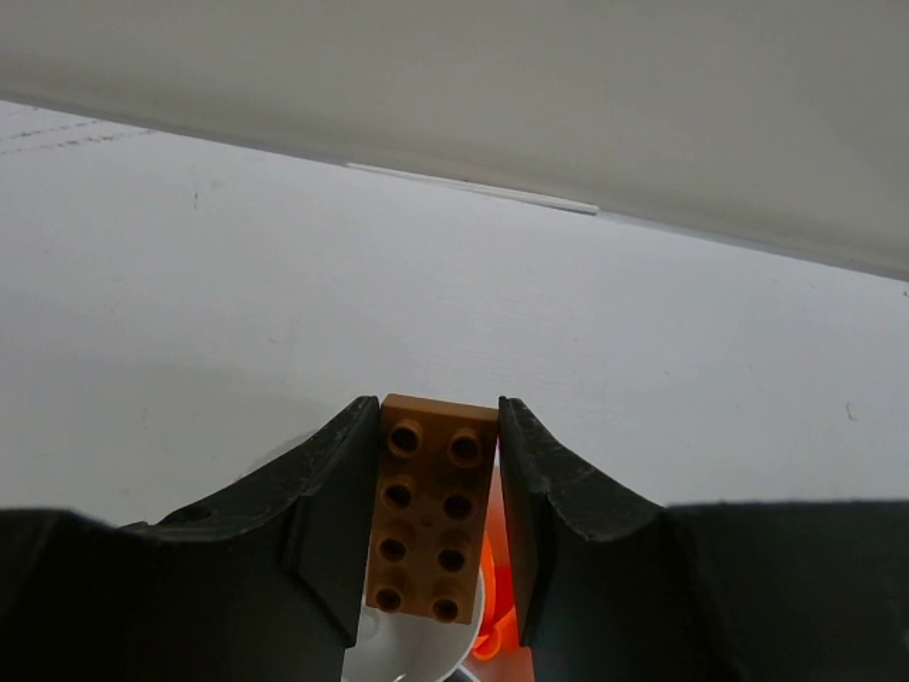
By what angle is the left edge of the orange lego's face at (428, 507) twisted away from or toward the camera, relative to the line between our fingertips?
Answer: 3° away
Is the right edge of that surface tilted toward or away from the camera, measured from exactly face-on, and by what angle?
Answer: 6° toward
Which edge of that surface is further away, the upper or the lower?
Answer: lower
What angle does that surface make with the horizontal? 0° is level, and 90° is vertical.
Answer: 47°
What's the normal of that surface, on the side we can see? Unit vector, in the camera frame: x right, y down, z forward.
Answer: (-0.05, 0.16, -0.99)
